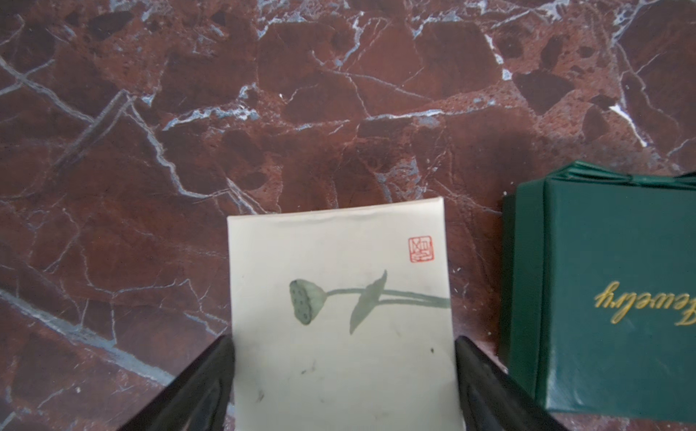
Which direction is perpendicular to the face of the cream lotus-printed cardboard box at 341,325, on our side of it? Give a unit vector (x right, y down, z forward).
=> [-0.04, -0.08, -1.00]
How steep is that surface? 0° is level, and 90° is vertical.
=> 2°.
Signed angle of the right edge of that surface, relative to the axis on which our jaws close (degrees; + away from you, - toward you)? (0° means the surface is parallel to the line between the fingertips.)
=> -3
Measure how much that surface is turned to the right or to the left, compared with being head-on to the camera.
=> Left by 4°.
